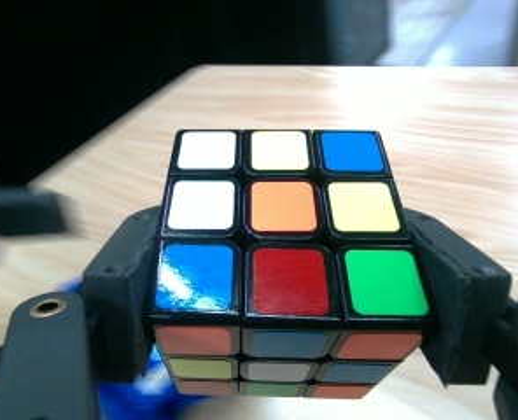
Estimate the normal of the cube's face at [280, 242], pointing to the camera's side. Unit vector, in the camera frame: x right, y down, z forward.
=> [0.03, -0.56, -0.82]
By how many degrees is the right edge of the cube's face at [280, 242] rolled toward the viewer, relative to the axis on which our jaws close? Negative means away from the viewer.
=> 0
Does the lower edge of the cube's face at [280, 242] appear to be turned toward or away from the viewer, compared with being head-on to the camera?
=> toward the viewer
